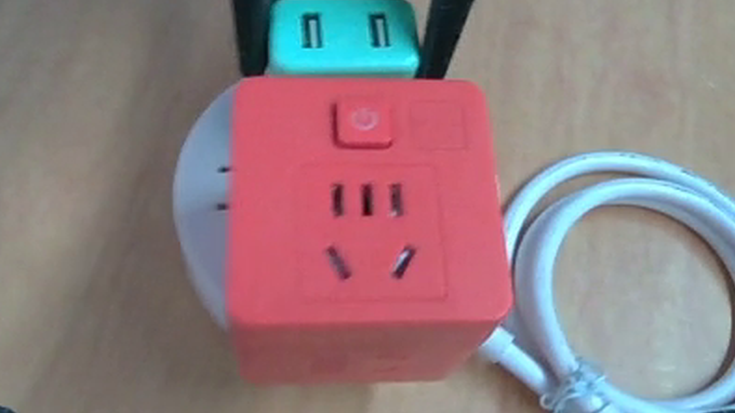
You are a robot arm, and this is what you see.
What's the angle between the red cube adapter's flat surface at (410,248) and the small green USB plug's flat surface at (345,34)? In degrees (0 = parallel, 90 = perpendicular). 3 degrees
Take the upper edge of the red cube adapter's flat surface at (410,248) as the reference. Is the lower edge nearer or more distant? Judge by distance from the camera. nearer
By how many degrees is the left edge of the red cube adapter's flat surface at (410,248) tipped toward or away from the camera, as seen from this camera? 11 degrees toward the camera
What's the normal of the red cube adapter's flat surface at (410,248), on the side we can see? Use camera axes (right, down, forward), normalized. x=0.12, y=-0.41, z=-0.91
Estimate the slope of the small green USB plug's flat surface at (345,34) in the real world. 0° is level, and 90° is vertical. 1 degree
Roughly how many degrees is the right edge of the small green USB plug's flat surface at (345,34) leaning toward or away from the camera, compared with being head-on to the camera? 7 degrees away from the camera
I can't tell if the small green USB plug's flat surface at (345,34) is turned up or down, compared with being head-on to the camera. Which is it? up
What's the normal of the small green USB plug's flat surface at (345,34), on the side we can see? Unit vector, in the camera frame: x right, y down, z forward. x=0.11, y=-0.45, z=-0.89
